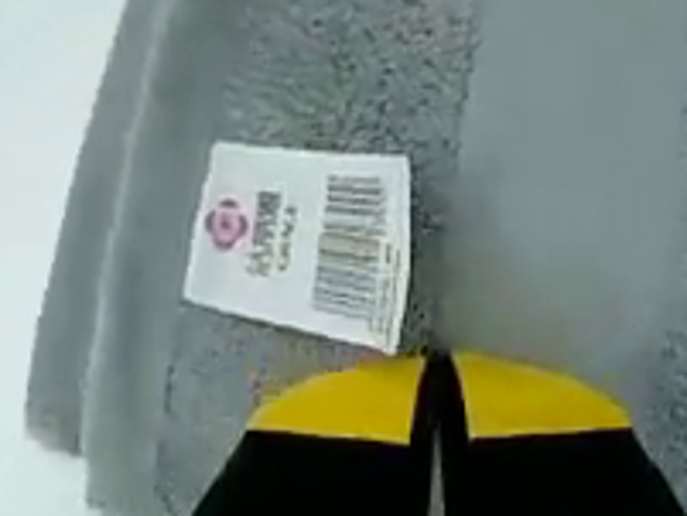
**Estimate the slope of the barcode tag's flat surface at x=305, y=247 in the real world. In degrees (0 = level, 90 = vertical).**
14°

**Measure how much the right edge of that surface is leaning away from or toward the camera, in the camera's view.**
25° toward the camera

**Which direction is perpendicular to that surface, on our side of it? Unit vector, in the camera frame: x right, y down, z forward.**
(-0.38, 0.00, -0.93)

